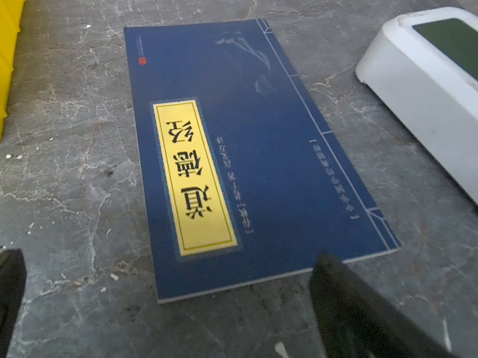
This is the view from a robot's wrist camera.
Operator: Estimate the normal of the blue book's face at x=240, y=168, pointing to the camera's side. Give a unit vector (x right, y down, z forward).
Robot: (0.23, -0.43, -0.87)
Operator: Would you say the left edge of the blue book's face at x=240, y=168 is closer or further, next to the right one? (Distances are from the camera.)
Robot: Closer.
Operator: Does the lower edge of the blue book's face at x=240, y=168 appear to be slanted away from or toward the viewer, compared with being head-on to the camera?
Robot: Toward the viewer.
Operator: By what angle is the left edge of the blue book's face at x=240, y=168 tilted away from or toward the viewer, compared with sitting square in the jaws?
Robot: Toward the viewer by 2 degrees.
